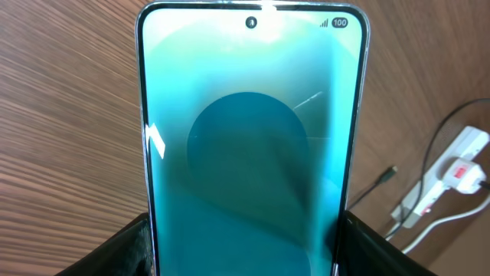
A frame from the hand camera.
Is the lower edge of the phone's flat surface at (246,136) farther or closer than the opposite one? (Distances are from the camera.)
Farther

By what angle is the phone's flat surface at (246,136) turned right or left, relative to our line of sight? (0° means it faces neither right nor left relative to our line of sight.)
3° right

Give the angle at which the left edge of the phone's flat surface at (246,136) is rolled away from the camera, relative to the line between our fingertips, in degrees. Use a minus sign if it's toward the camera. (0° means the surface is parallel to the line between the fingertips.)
-2

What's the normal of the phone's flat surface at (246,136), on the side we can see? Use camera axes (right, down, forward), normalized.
x=0.04, y=0.22, z=-0.97

